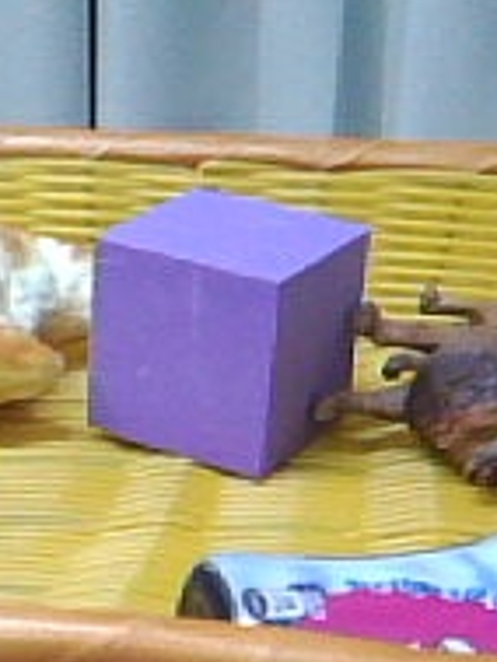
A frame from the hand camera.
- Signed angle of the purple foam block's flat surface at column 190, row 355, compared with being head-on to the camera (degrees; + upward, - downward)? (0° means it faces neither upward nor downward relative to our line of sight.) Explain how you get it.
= Normal (right, down, forward): (-0.46, 0.33, -0.82)
Result: -23
